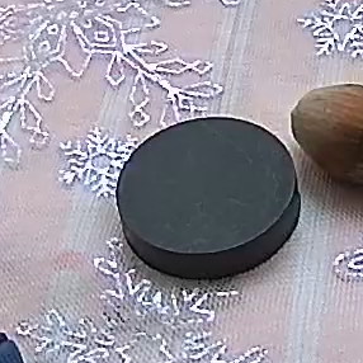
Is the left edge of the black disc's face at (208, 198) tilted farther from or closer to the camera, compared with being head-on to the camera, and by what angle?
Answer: Farther by 10°
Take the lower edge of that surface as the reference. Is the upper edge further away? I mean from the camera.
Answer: Yes
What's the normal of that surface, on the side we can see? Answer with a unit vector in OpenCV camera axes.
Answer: (-0.16, -0.63, -0.76)
